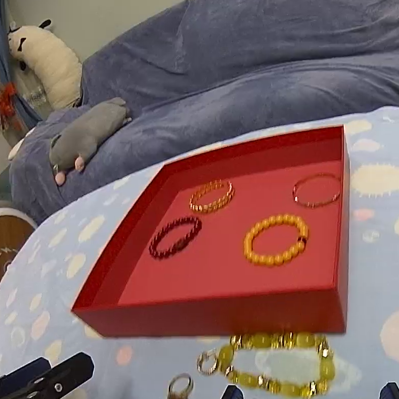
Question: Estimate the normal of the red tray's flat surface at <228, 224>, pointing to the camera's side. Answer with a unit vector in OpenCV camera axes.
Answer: x=-0.43, y=-0.79, z=-0.45

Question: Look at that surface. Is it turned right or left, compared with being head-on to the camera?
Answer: left

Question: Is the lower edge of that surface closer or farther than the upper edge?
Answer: closer

